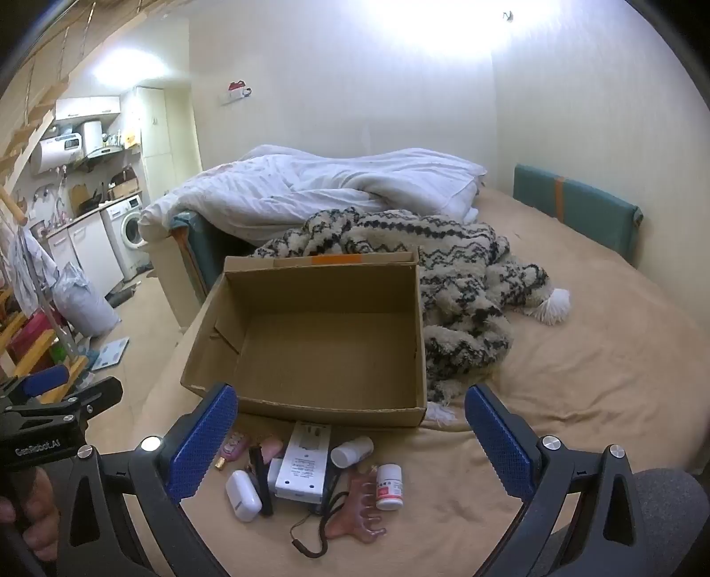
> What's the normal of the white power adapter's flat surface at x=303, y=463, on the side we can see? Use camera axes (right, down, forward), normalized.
x=0.13, y=-0.99, z=-0.11
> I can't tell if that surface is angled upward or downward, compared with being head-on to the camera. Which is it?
up
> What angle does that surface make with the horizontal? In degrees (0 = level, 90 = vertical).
27 deg
